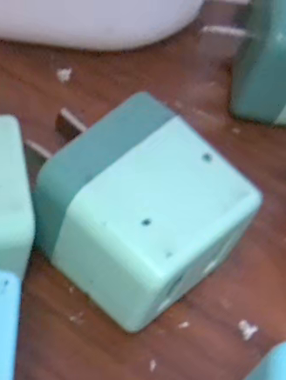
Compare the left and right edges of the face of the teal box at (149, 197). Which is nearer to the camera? the left edge
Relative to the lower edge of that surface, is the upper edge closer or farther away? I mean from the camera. farther away
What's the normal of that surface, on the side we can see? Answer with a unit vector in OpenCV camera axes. [0.30, -0.61, -0.74]
